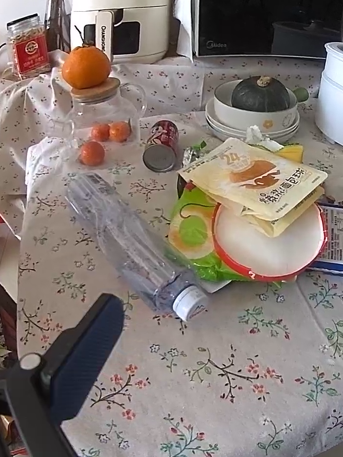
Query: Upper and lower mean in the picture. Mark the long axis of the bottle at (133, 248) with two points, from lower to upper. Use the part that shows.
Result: (196, 317) and (75, 174)
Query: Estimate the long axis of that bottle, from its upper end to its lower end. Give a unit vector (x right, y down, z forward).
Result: (0.60, 0.57, -0.56)
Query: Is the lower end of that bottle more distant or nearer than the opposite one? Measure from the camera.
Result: nearer
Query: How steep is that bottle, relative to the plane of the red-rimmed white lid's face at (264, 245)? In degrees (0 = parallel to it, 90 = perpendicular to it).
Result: 1°
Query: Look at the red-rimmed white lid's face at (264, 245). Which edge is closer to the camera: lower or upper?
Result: lower
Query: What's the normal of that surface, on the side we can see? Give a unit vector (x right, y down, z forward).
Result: (-0.20, -0.54, -0.81)
